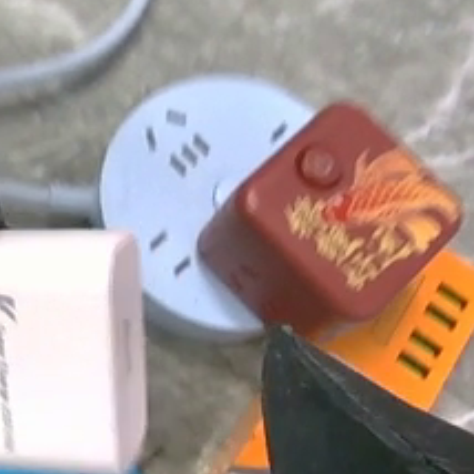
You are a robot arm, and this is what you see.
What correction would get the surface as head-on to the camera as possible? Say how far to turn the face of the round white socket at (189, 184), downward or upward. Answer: Turn it down by 21°.
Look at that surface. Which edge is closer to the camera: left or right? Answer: Left.
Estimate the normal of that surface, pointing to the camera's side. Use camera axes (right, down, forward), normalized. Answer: (0.26, -0.29, -0.92)
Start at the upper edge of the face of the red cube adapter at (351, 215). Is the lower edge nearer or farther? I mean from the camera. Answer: Nearer.
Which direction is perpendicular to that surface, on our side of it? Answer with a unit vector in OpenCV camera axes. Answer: (0.27, -0.30, -0.91)
